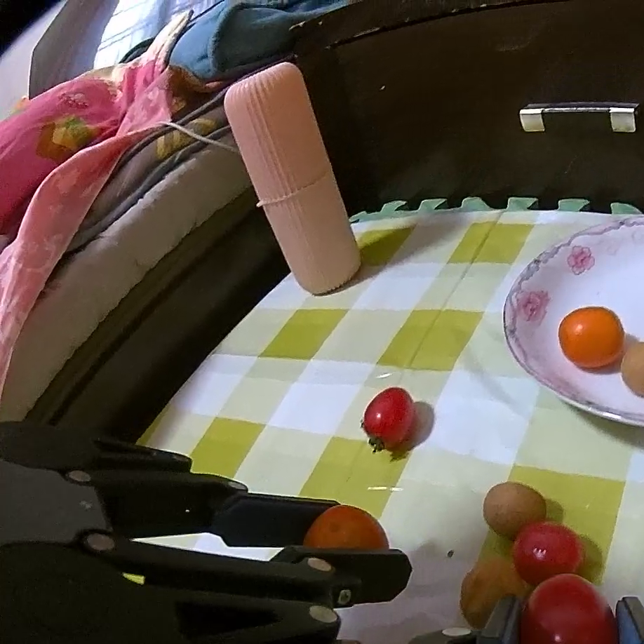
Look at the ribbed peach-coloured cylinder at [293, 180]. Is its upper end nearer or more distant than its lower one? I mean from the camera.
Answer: nearer
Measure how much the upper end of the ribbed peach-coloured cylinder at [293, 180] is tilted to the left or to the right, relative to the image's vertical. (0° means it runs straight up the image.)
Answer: left by 19°
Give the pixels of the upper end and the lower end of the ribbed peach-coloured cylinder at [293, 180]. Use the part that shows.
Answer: [259, 71] and [334, 289]
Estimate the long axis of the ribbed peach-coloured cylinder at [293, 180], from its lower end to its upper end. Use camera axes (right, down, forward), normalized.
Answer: (-0.38, -0.78, -0.51)
